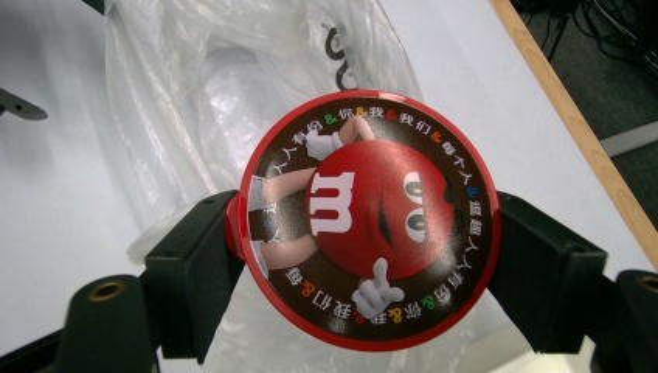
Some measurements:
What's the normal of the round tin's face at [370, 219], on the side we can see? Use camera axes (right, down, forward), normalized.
[0.02, -0.12, -0.99]
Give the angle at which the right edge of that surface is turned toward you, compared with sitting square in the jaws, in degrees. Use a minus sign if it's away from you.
-1
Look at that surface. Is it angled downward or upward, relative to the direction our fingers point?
up
